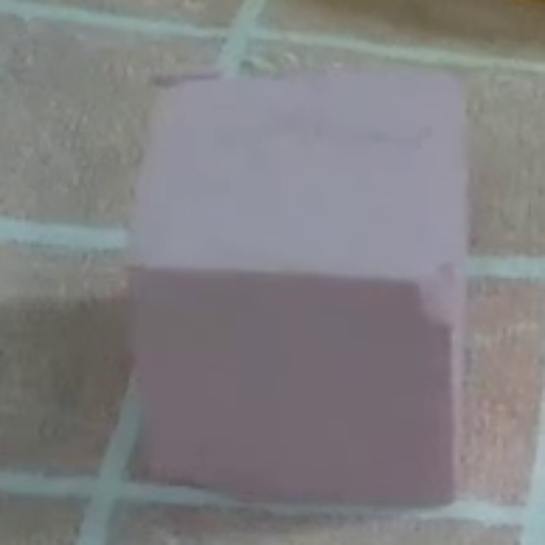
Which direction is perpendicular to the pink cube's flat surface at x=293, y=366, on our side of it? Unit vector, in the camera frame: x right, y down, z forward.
[-0.16, 0.68, -0.71]

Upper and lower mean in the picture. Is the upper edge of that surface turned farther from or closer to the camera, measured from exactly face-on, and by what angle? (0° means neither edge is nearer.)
46° closer to the camera

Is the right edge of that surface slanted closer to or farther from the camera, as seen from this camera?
Closer to the camera

